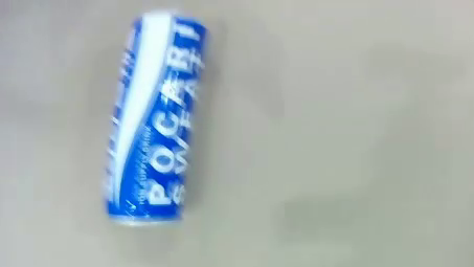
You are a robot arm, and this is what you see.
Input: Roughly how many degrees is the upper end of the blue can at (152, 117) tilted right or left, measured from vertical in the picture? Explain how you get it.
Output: Ends: upper (172, 12); lower (144, 223)
Result: 8 degrees right
